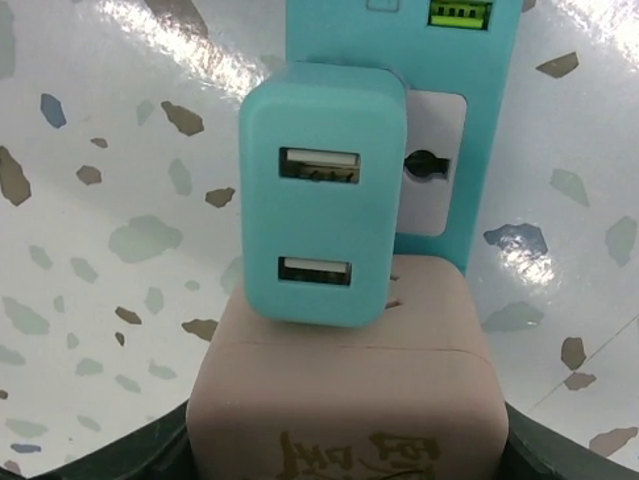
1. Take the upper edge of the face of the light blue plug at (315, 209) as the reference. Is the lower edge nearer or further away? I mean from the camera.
further away
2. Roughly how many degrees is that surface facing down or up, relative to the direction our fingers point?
up by 19°
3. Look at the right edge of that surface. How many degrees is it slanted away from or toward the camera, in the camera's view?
toward by 8°
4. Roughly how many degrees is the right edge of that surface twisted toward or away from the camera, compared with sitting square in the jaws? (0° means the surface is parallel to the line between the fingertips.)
toward by 4°
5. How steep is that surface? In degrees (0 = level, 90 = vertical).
4°
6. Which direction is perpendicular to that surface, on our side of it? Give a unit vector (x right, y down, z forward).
x=-0.12, y=0.37, z=-0.92
